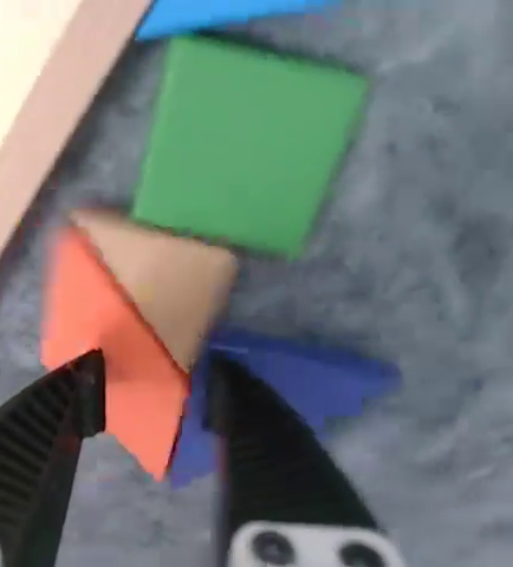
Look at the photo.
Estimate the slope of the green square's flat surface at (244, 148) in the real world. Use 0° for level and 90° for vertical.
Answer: 2°.
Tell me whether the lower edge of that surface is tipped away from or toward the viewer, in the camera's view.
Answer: Away.
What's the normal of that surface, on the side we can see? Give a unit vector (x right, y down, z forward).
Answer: (0.11, 0.50, -0.86)
